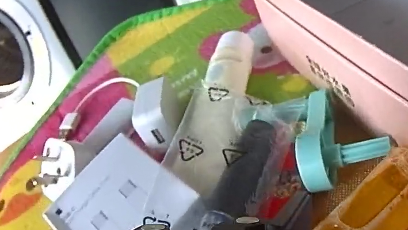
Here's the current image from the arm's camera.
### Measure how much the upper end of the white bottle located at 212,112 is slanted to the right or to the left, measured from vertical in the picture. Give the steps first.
Ends: upper 243,33; lower 185,192
Result: To the right by 20 deg

